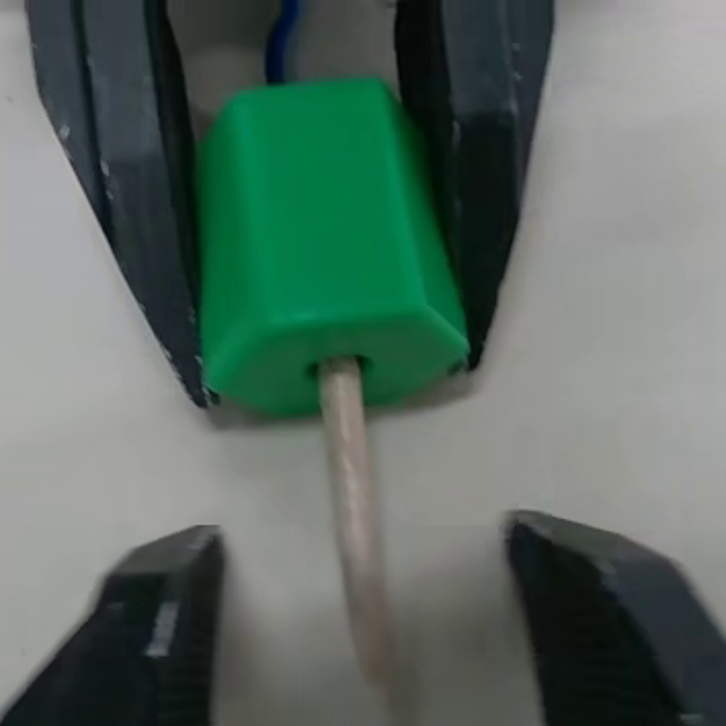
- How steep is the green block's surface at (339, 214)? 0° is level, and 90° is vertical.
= 3°.
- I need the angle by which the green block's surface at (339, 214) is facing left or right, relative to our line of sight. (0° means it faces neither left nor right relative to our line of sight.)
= Right by 5°.
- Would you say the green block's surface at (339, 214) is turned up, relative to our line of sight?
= Yep.
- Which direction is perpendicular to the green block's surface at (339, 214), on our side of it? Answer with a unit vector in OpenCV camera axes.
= [0.11, -0.39, -0.92]
